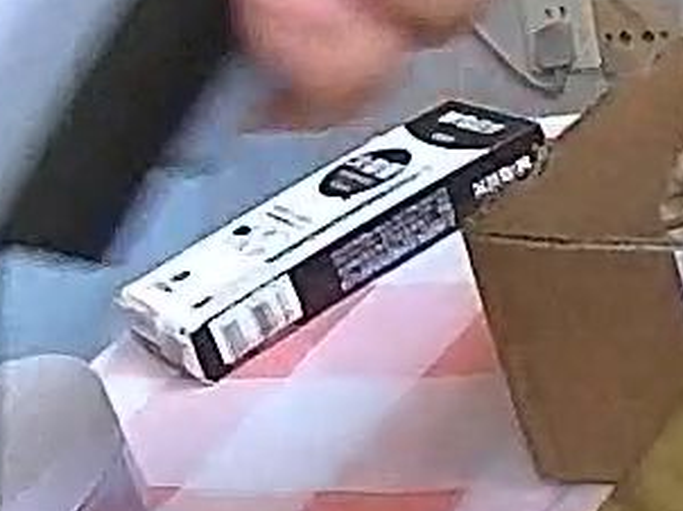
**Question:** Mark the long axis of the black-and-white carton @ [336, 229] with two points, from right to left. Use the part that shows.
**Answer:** [534, 110] and [145, 358]

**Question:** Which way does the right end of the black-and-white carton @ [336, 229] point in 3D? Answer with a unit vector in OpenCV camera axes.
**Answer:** x=0.79, y=-0.47, z=0.39

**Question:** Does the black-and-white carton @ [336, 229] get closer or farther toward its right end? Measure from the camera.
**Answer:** farther

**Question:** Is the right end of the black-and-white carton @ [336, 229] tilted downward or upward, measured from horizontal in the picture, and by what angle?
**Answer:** 33° up

